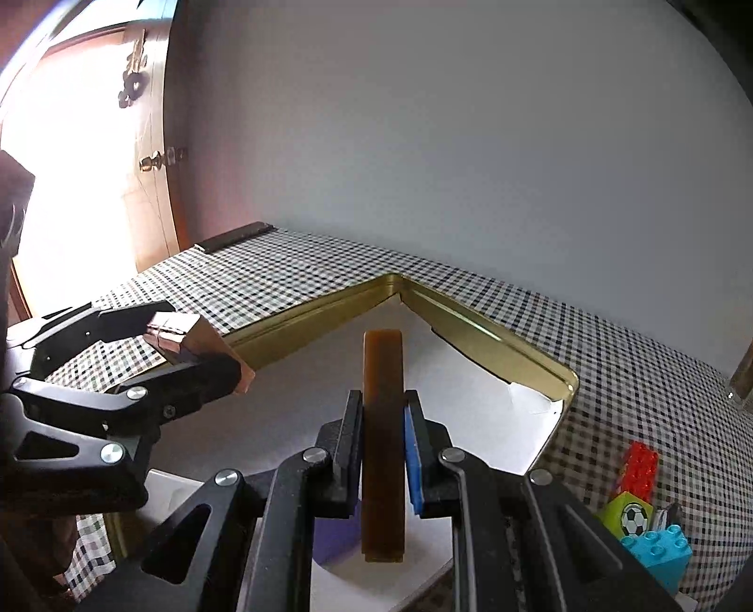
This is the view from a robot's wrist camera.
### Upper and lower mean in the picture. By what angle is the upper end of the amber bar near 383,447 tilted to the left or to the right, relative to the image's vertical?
0°.

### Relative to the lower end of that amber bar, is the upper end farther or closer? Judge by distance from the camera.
Farther.

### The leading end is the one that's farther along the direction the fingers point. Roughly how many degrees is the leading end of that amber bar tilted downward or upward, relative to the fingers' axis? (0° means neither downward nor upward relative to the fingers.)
Up by 43°.

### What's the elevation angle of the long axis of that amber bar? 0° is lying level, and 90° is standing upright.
23°.

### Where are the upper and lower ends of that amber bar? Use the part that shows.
383,329 and 383,562

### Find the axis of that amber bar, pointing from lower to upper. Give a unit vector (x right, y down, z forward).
(0.01, -0.81, 0.58)

